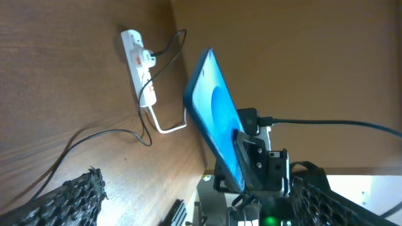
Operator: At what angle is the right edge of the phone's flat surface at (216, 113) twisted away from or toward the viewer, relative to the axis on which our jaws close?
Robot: away from the viewer by 63°
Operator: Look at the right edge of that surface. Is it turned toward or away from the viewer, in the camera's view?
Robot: away from the viewer
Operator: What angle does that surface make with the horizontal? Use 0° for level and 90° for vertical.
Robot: 8°
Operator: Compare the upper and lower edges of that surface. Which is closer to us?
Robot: the lower edge
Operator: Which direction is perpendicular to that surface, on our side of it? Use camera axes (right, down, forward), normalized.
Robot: (0.89, -0.10, -0.45)
